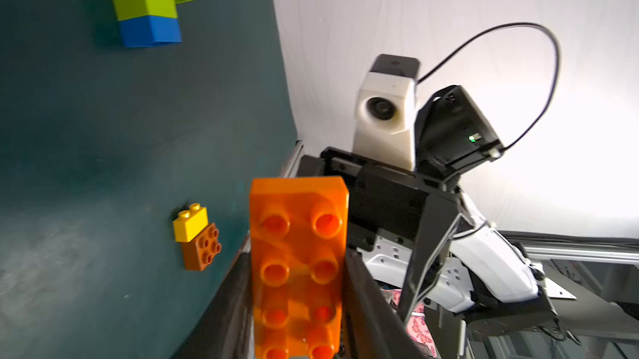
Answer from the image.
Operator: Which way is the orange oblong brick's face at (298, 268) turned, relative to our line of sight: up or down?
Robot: Down.
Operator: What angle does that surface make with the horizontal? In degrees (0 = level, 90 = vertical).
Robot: 72°.
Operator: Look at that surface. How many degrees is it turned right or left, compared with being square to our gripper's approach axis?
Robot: Right by 4°.
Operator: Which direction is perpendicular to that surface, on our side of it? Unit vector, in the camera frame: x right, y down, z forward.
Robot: [0.14, 0.34, -0.93]
